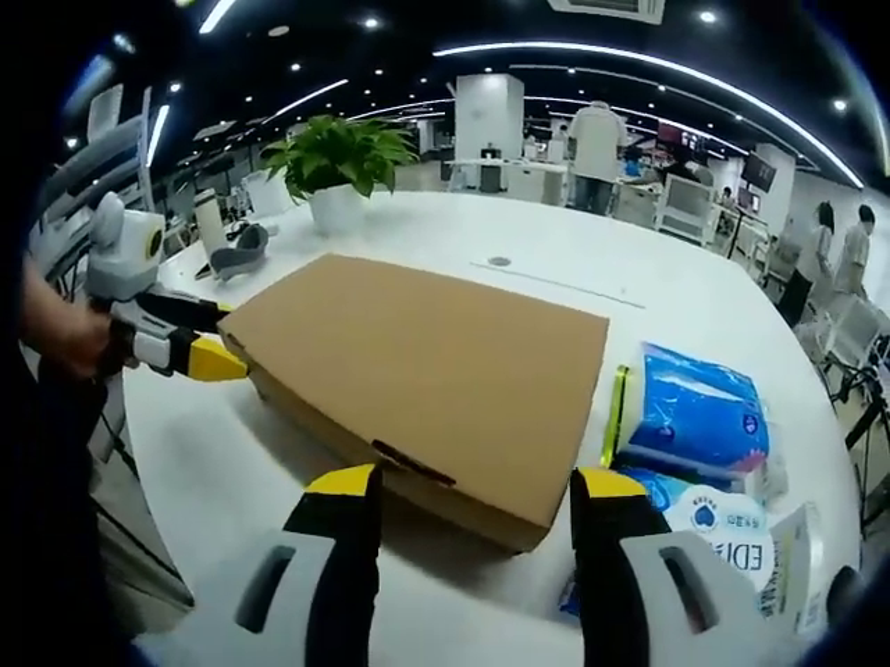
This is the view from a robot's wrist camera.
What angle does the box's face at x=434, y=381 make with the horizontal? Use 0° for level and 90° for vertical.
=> 1°
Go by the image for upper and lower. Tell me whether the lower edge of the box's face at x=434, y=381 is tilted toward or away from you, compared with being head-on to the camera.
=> toward me
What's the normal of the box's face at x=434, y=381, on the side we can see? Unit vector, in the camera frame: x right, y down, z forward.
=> x=-0.06, y=-0.80, z=-0.60
